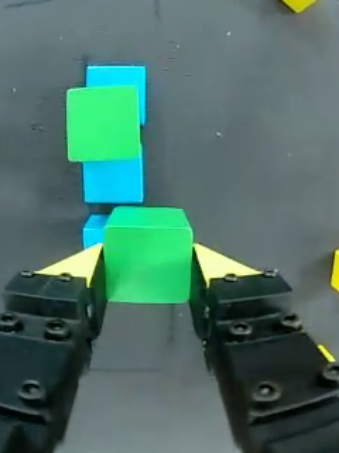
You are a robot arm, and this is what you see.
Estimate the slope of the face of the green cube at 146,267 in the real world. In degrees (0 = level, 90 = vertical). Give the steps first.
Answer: Normal (right, down, forward): [0.05, 0.23, -0.97]
Up: [0.09, 0.27, -0.96]
Result: 3°
